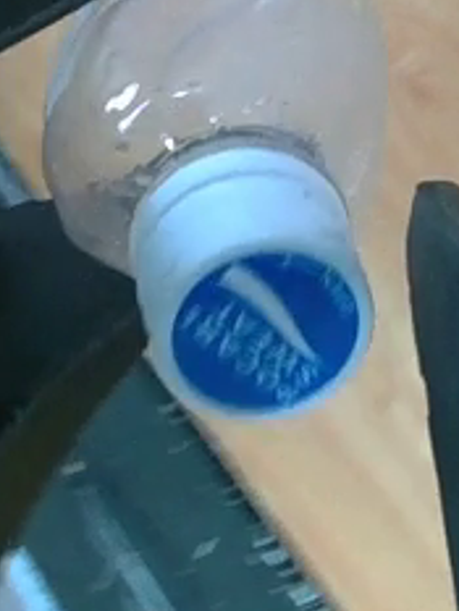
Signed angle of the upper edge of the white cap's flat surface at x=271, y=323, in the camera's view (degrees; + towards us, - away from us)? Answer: 34
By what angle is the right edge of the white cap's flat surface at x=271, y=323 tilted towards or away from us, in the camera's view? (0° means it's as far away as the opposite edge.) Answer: 8 degrees away.
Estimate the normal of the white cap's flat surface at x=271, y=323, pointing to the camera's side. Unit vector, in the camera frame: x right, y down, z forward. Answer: x=0.09, y=0.54, z=-0.84
